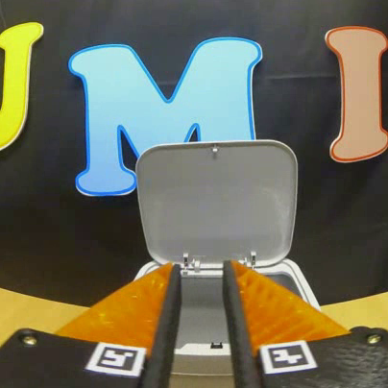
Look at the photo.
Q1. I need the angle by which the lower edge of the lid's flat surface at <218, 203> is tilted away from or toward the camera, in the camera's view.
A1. away from the camera by 28°

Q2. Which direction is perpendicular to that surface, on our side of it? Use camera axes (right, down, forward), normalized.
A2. x=-0.11, y=0.43, z=-0.89

